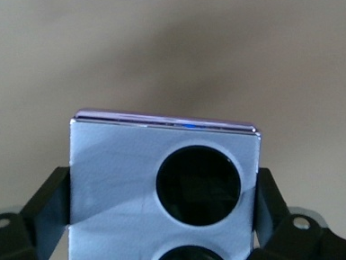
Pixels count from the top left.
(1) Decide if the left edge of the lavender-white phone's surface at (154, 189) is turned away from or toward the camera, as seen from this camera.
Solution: Away from the camera.
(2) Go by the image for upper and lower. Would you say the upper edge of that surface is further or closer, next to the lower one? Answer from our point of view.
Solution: Closer.
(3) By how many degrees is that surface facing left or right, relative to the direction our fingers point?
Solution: Left by 5 deg.
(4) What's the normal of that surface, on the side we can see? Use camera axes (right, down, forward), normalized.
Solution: [-0.12, 0.27, -0.96]
